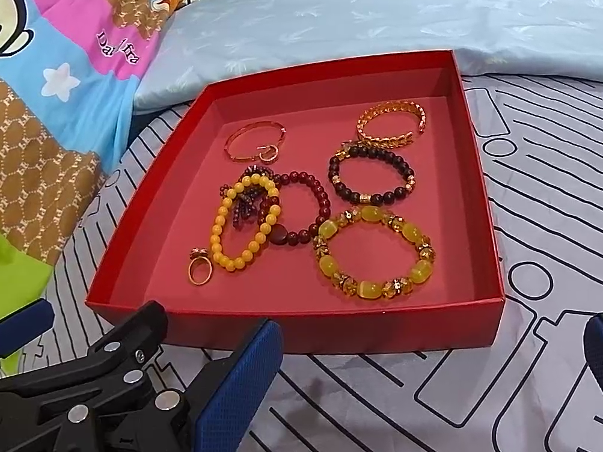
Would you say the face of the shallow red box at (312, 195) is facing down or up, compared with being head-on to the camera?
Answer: up
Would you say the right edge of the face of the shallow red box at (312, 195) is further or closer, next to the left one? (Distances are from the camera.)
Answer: closer
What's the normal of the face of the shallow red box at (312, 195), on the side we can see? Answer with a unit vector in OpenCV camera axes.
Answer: (-0.31, -0.63, -0.72)
